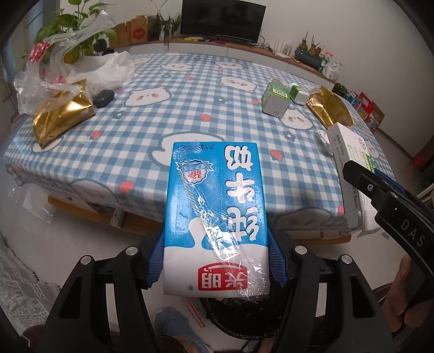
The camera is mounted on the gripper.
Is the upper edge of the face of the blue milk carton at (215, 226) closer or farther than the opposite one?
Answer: Farther.
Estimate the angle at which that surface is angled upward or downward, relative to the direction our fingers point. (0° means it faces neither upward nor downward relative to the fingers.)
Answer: Up by 40°.
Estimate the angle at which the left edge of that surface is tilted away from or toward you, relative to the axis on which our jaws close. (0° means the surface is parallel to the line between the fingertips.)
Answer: 0°.
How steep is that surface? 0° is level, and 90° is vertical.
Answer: 10°.
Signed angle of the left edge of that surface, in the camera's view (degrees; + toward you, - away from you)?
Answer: 1
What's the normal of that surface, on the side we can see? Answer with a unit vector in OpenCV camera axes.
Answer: [0.03, -0.43, -0.90]
